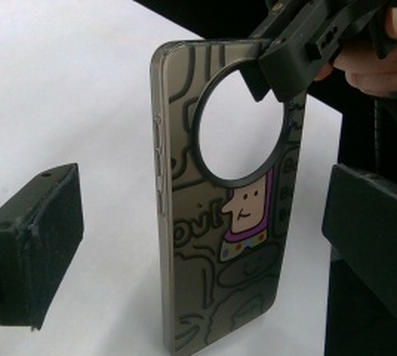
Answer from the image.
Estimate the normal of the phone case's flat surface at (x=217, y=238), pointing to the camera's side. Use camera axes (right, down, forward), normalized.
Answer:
[0.55, 0.33, -0.77]
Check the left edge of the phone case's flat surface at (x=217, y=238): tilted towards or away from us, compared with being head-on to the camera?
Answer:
Towards.
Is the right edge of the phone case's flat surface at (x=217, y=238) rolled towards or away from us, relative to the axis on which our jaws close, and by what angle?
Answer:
Away by 29°.
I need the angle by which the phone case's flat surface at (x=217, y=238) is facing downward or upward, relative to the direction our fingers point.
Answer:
Down by 5°.
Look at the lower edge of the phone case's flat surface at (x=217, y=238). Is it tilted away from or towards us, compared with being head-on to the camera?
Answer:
Away.
